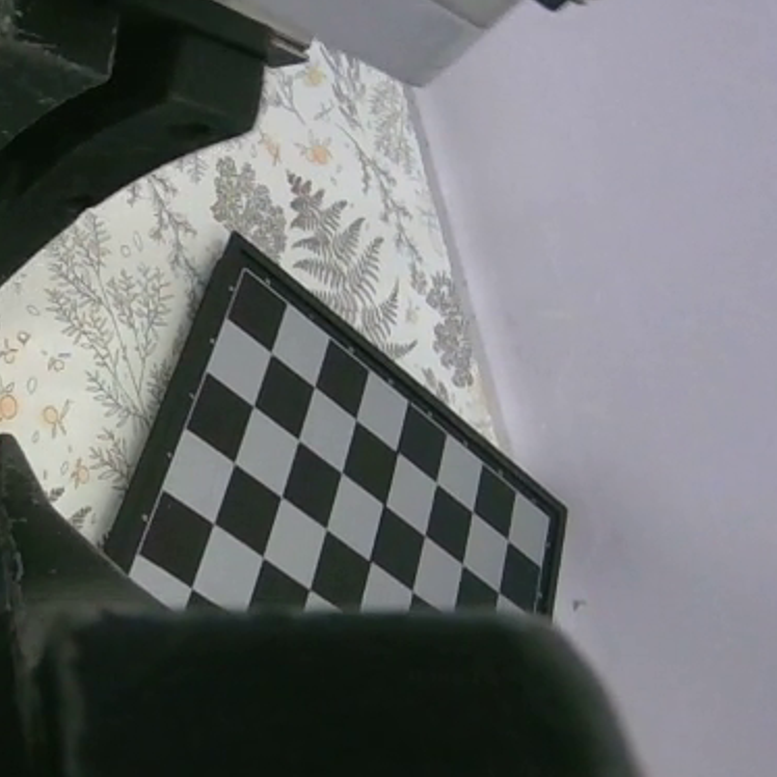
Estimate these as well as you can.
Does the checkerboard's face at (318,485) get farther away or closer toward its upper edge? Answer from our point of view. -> farther away
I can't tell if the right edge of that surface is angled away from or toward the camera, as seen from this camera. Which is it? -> away
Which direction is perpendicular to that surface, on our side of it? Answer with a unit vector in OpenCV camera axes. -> (0.77, -0.19, -0.61)
